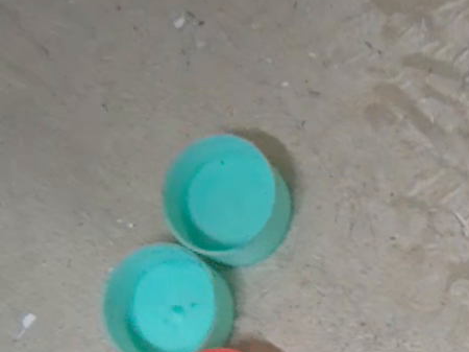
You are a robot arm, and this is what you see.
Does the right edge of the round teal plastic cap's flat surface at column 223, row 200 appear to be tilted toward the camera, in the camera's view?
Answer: Yes
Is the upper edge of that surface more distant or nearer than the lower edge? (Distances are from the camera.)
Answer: More distant
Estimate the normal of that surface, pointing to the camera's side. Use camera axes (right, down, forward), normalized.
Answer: [-0.52, -0.31, -0.79]
